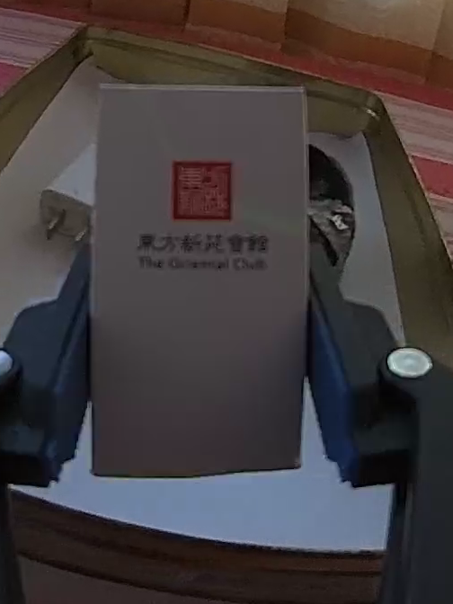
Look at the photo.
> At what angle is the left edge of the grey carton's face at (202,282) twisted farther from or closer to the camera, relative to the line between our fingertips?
3° closer
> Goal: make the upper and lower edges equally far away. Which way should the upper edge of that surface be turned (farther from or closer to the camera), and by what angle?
turn it 5° farther from the camera
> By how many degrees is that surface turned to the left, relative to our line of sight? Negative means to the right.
-4
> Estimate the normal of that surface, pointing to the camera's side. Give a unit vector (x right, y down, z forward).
(0.11, 0.13, -0.99)
